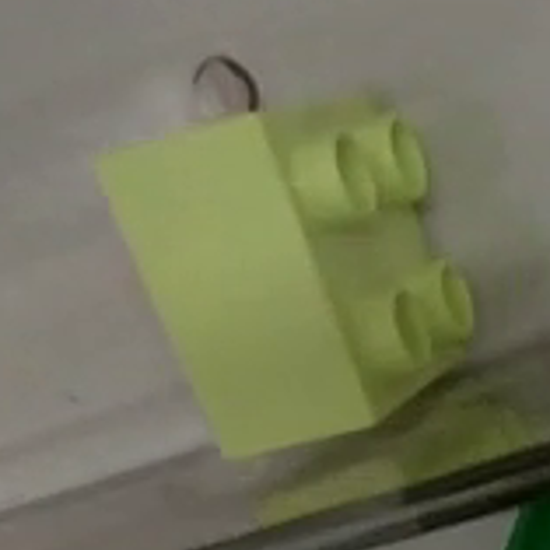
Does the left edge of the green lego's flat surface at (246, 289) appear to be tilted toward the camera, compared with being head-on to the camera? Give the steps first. Normal (right, down, forward): (-0.40, 0.15, -0.90)
Result: no
